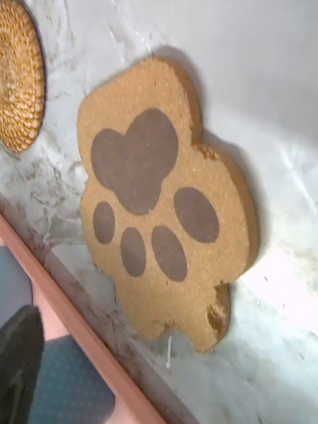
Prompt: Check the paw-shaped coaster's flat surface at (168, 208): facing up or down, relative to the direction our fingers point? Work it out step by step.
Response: Normal (right, down, forward): [-0.73, 0.27, -0.63]
Fingers: [0.07, -0.64, 0.77]
Result: Up.

